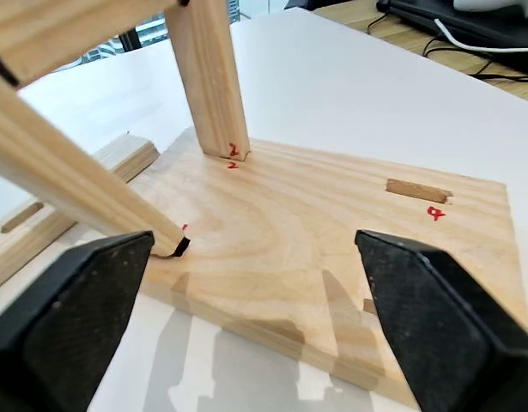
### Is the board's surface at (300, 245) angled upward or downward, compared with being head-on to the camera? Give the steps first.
Normal (right, down, forward): [-0.08, -0.71, -0.70]
Result: Up.

